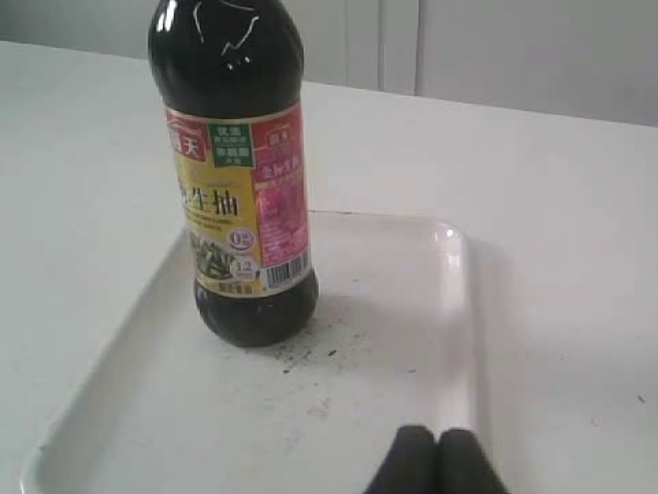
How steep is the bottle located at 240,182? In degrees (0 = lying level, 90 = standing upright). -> 90 degrees
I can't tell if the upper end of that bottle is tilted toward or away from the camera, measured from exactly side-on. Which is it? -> Toward
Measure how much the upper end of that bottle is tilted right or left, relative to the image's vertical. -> 8 degrees left
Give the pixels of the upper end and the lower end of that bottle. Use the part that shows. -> 215,0 and 263,345
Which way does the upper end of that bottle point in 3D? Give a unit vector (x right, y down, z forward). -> (-0.04, -0.85, -0.52)
